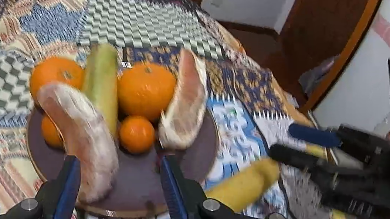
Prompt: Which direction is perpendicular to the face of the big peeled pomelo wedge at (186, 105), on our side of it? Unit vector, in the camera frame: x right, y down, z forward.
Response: (0.81, -0.19, -0.56)

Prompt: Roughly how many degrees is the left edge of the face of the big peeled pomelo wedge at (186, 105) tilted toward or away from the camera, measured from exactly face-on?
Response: Toward the camera by 53 degrees

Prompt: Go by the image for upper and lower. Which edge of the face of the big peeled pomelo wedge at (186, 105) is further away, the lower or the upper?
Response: The upper edge

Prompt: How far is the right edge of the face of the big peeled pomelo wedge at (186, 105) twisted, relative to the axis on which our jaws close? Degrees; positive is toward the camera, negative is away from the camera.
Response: -35

